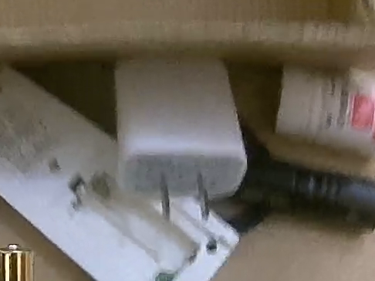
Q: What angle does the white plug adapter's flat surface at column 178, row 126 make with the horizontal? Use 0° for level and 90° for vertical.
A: 13 degrees
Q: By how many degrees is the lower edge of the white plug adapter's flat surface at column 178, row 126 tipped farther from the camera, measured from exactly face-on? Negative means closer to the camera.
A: -32
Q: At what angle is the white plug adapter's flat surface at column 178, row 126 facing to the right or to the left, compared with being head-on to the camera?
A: right by 4 degrees
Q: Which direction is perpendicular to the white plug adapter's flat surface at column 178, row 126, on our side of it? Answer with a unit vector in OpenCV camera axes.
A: x=0.08, y=-0.50, z=-0.86
